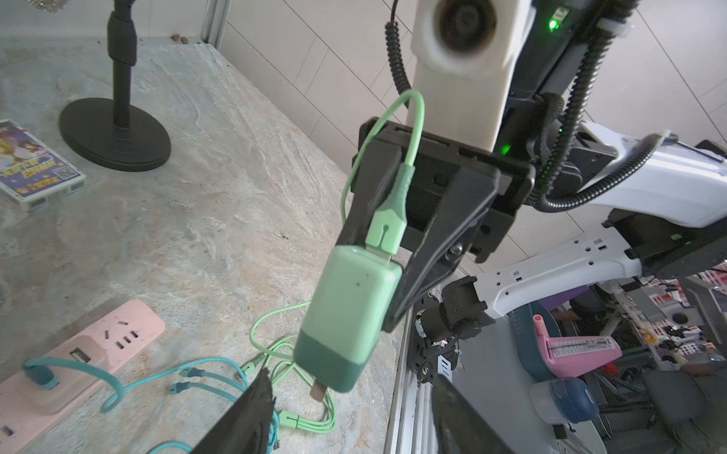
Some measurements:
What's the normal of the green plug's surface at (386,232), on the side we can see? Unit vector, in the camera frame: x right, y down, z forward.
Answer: [-0.16, -0.10, -0.98]
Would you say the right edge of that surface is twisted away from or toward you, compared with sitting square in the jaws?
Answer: Toward.
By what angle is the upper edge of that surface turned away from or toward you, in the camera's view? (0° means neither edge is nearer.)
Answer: 5° away.
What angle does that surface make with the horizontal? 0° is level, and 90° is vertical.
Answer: 58°.
